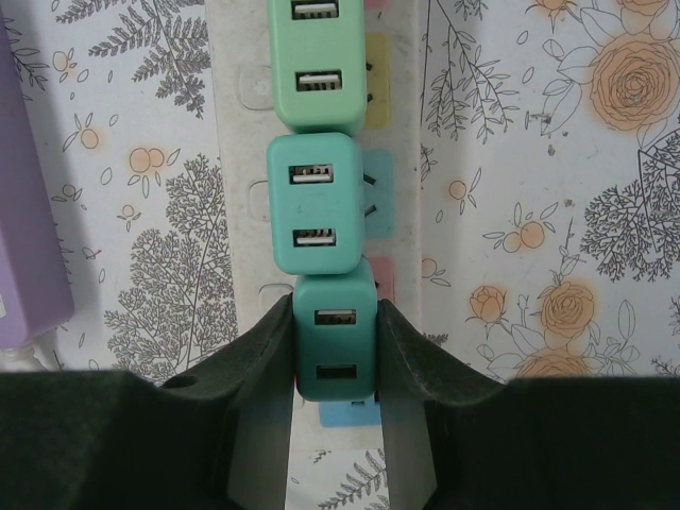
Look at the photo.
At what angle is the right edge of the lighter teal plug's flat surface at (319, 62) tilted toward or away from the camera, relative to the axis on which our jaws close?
3 degrees toward

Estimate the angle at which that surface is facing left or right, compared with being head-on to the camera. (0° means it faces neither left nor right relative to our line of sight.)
7 degrees left

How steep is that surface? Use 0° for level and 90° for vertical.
3 degrees

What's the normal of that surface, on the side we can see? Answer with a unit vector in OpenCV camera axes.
[-0.07, 0.19, -0.98]

